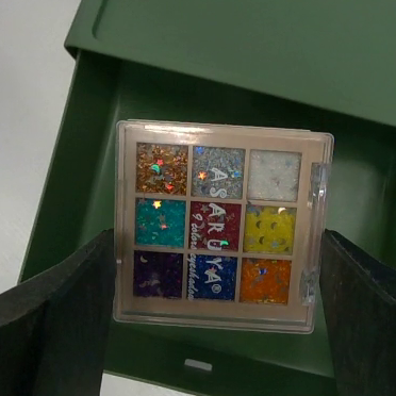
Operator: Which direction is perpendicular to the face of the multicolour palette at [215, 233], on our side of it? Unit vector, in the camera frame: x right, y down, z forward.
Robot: (-0.10, 0.13, -0.99)
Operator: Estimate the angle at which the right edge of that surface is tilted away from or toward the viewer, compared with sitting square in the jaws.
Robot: toward by 3°
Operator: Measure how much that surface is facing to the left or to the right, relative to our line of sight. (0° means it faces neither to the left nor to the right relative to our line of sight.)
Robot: left by 3°
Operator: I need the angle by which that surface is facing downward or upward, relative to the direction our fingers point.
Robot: up by 44°
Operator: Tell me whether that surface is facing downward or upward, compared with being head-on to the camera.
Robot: down
